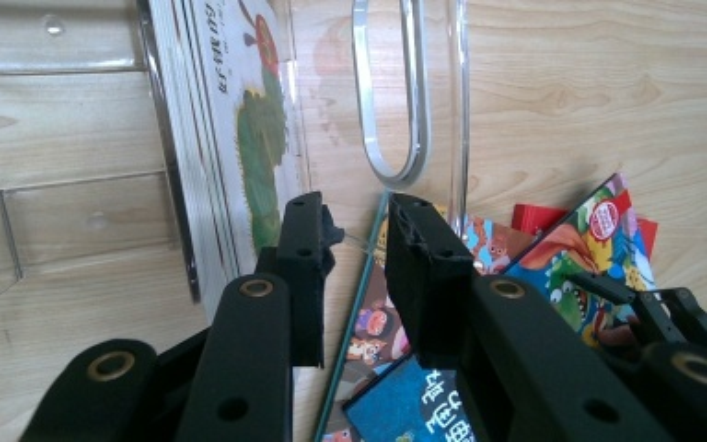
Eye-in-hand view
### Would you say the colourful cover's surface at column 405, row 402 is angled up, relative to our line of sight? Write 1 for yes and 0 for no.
0

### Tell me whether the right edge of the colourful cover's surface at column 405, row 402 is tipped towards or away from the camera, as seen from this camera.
away

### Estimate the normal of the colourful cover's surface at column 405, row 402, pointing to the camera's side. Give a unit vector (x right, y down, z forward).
x=0.43, y=0.15, z=-0.89

